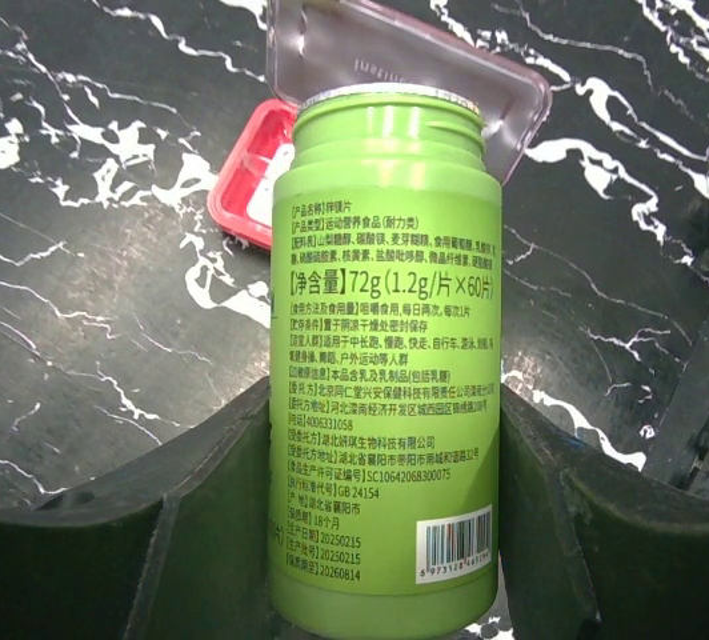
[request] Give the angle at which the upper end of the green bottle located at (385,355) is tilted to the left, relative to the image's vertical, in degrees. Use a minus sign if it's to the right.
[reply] -3
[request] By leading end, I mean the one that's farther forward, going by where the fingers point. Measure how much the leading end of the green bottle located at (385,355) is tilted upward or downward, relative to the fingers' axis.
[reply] 38° up
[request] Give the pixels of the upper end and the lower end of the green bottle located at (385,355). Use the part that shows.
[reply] (398,83) and (371,639)
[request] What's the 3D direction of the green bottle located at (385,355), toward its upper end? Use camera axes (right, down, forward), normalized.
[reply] (0.05, -1.00, 0.04)
